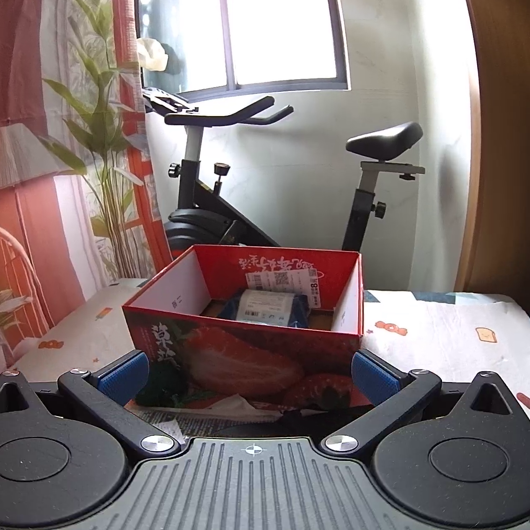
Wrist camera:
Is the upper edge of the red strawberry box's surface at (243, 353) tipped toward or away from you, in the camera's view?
Toward.
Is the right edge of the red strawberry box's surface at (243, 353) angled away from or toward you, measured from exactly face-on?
Toward.
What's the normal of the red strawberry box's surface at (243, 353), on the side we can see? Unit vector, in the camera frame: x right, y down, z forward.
x=-0.27, y=0.40, z=-0.88
